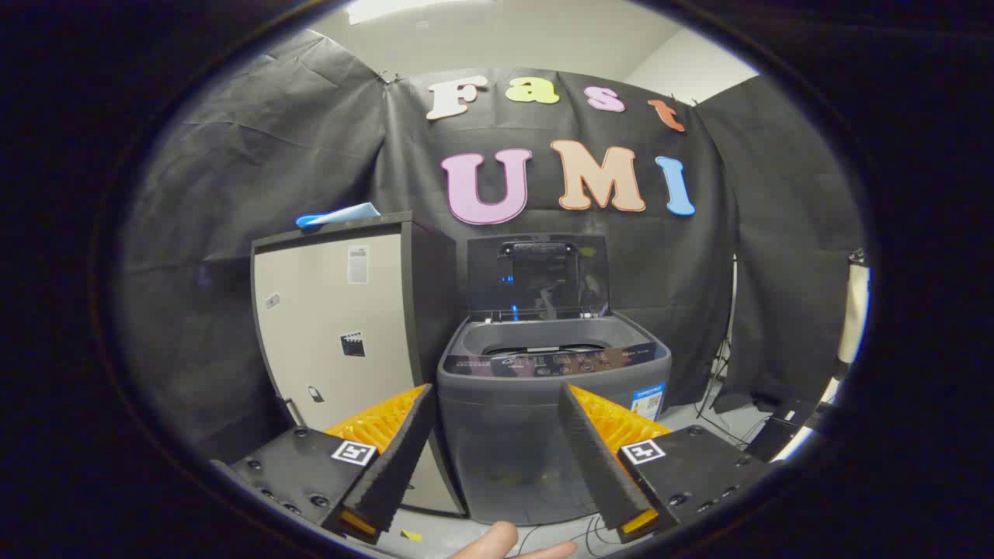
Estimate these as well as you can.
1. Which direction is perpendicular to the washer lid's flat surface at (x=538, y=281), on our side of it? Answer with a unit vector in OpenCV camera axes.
[-0.08, 0.01, -1.00]
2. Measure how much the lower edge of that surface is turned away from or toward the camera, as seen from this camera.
1° away.
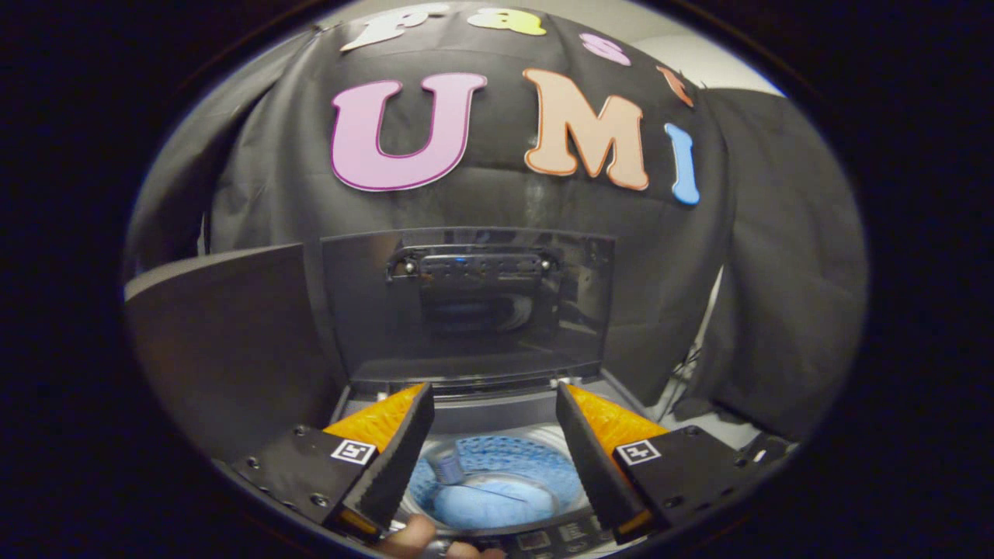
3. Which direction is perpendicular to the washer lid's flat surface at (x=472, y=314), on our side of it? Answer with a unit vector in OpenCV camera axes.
[0.19, 0.23, -0.95]
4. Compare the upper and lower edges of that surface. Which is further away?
Lower.
